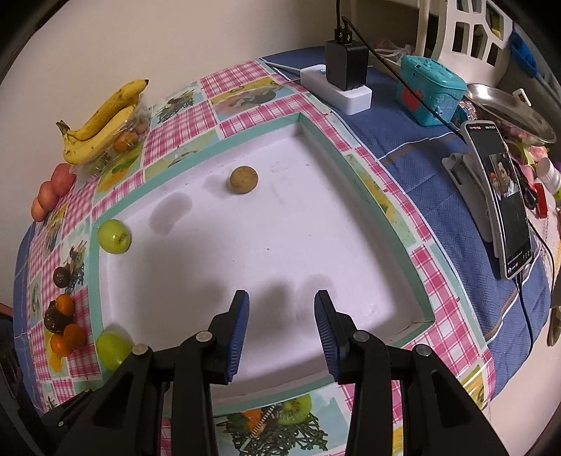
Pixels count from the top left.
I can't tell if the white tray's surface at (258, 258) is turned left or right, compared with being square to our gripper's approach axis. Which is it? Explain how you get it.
Normal (right, down, forward): [-0.15, -0.42, -0.90]
Fingers: [-0.01, -0.20, 0.98]
Result: Left.
